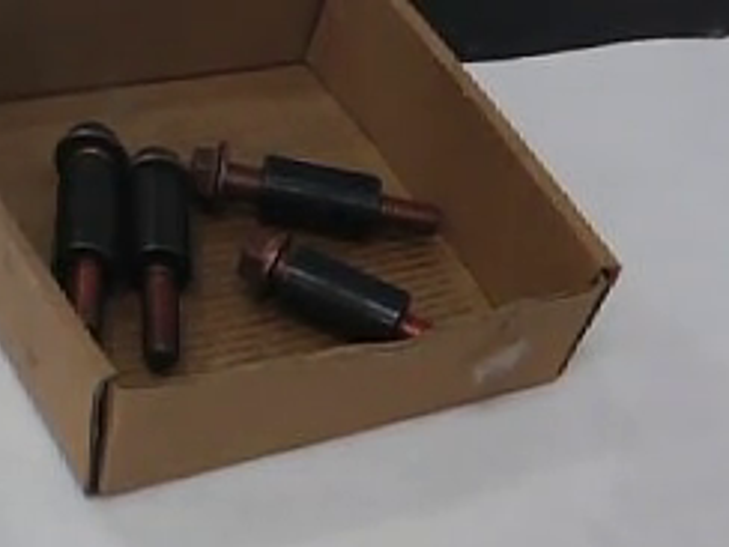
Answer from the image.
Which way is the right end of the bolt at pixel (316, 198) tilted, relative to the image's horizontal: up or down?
down

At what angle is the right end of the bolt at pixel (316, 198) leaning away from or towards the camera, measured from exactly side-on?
7° away from the camera

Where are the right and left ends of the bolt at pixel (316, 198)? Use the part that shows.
(441, 221) and (189, 173)

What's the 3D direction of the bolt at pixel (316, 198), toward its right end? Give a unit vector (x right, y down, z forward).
[0.97, 0.17, 0.16]

